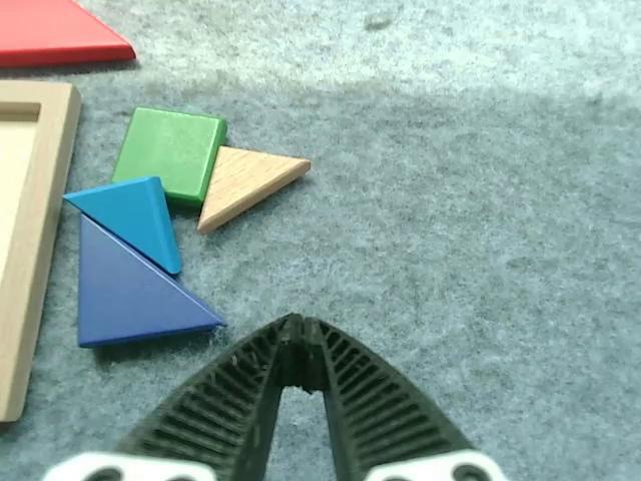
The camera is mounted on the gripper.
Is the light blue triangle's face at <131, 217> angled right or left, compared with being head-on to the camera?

left

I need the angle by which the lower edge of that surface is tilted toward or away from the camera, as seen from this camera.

toward the camera by 7°

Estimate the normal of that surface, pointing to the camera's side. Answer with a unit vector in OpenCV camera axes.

(-0.07, -0.06, -1.00)

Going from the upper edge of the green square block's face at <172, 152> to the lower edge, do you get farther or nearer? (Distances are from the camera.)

nearer

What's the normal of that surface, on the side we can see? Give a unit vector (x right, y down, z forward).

(-0.04, -0.32, -0.95)

